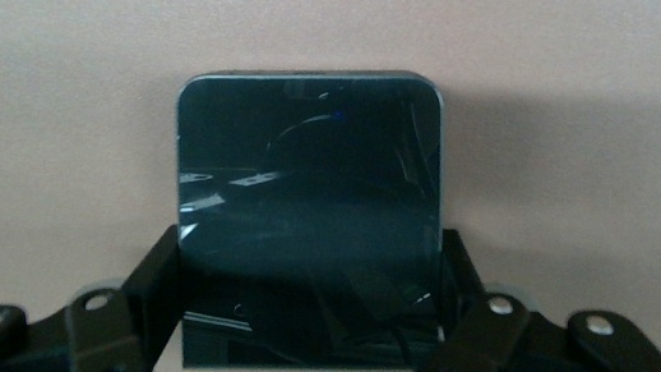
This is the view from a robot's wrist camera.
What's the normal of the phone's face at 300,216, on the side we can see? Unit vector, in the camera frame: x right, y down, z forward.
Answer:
[-0.05, 0.24, -0.97]
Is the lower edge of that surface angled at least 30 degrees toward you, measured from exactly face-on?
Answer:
no
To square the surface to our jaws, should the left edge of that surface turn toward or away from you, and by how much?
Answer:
turn it toward me by 1 degree
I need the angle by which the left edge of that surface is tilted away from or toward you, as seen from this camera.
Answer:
away by 6 degrees
